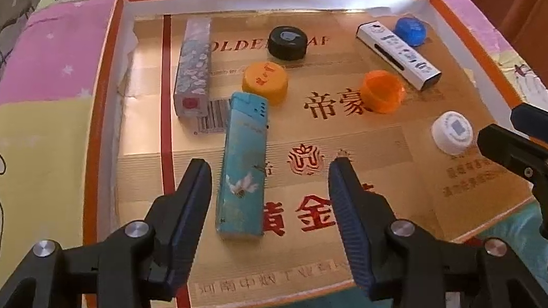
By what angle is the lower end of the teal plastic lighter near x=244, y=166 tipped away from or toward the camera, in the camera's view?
22 deg toward the camera
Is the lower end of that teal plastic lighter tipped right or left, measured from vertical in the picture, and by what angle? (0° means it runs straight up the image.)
5 deg left
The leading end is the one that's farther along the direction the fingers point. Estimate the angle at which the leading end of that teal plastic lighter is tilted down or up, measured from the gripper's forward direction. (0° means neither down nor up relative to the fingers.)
39 deg up
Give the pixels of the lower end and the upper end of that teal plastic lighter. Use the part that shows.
x=238, y=238 and x=250, y=92
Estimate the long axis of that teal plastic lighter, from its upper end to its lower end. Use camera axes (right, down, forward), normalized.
(-0.04, 0.92, -0.40)
